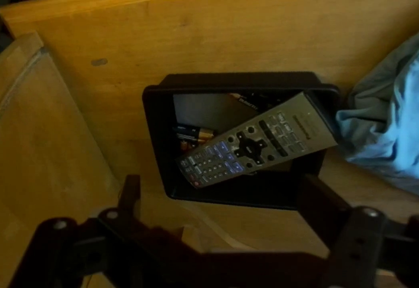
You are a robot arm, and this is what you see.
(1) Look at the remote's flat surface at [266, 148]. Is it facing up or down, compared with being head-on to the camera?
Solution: down
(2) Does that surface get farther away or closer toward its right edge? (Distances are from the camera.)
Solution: closer
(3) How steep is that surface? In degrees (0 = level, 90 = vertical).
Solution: 29 degrees
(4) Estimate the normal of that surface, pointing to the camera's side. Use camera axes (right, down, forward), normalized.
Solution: [-0.56, 0.48, -0.67]
